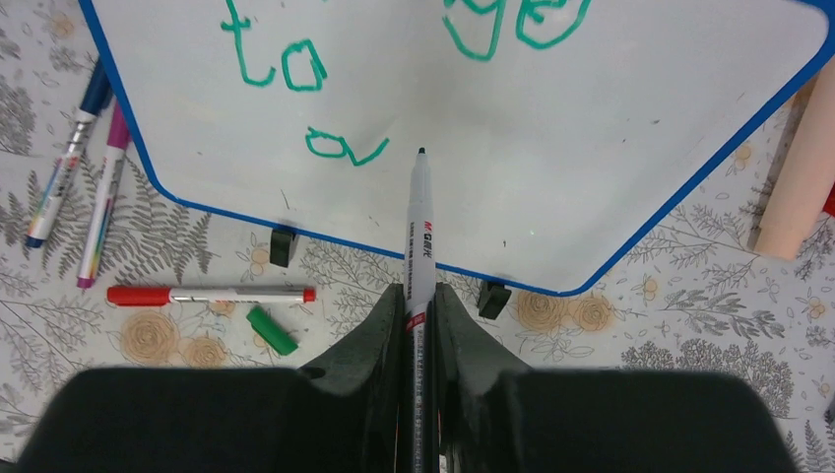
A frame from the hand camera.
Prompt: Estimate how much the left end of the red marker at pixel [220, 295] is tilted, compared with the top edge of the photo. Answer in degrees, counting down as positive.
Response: 0

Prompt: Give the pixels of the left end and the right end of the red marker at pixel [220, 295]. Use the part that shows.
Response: [107, 295] and [315, 295]

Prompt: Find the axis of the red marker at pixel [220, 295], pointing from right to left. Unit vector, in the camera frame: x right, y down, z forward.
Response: [-1.00, 0.00, -0.07]

